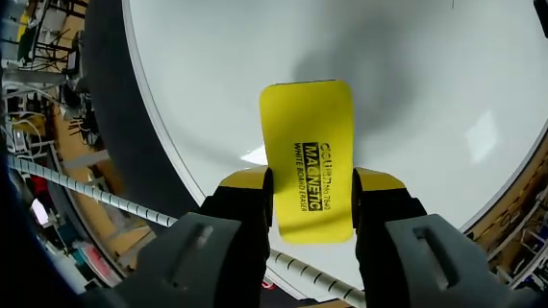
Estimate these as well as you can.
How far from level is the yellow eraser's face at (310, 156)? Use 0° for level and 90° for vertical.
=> 3°
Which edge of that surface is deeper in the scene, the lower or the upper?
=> Lower
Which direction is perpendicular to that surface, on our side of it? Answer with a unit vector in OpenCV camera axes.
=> [-0.19, 0.27, -0.95]
